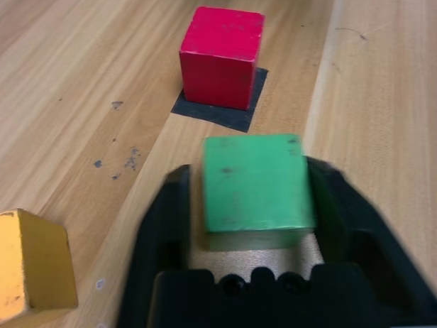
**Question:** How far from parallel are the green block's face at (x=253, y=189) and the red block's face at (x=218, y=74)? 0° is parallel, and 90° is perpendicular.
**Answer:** 86 degrees

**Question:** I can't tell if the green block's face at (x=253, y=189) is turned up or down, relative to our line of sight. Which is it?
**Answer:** up

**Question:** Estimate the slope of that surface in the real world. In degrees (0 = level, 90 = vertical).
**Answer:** 1 degree

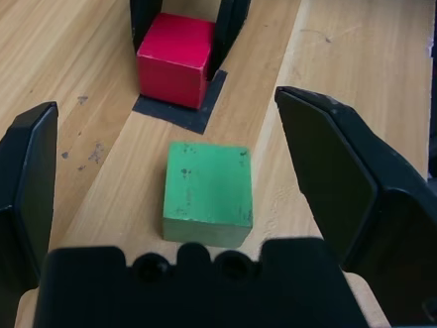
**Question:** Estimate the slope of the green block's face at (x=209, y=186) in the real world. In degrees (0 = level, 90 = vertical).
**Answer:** 1 degree

